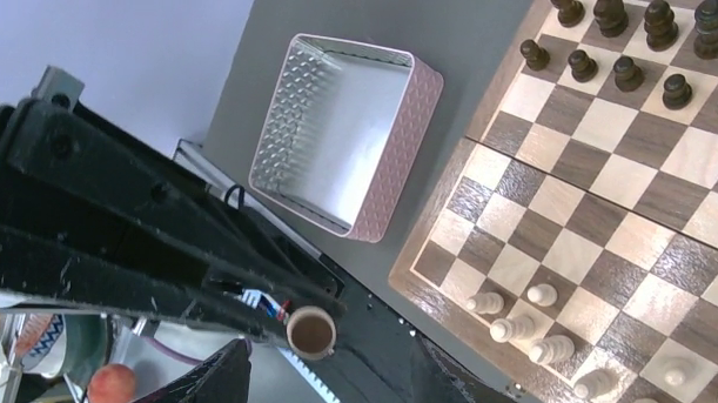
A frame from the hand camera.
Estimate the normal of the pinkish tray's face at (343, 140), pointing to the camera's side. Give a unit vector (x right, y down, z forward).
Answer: [-0.64, -0.19, -0.75]
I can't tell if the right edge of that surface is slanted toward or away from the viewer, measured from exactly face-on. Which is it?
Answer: Toward
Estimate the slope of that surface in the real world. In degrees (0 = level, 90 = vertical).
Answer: 3 deg
